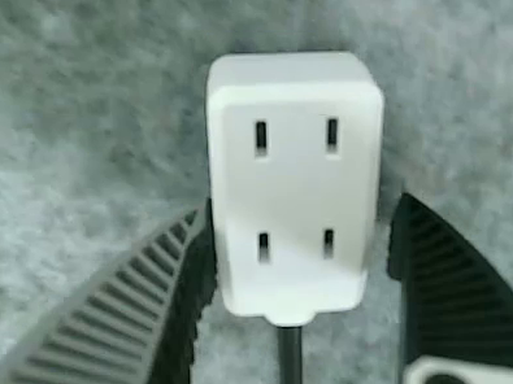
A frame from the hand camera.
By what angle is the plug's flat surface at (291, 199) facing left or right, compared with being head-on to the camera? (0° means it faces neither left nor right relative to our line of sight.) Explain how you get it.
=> Normal (right, down, forward): [0.01, 0.54, -0.84]
Result: 4° right
